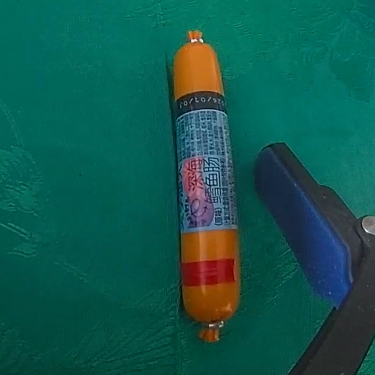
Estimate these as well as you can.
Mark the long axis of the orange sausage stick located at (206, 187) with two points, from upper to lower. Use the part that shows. (188, 31) and (212, 341)
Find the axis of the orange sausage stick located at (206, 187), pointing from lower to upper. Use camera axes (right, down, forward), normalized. (-0.08, -0.98, 0.19)
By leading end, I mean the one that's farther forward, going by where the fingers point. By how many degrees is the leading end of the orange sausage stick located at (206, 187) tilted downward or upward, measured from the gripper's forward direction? 40° up
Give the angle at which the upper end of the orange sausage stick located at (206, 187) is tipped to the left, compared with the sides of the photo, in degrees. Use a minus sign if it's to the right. 5
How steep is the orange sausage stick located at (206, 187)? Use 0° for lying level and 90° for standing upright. 1°
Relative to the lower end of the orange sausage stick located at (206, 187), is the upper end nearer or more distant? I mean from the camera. More distant
